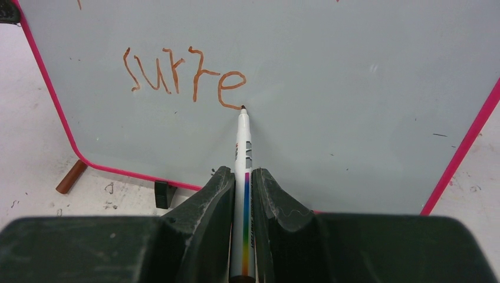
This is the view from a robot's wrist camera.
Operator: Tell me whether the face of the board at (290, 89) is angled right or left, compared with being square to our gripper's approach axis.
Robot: left
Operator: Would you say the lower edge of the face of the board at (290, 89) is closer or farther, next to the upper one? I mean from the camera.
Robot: farther
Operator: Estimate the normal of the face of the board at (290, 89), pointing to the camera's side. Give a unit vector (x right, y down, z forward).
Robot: [-0.23, 0.52, -0.82]
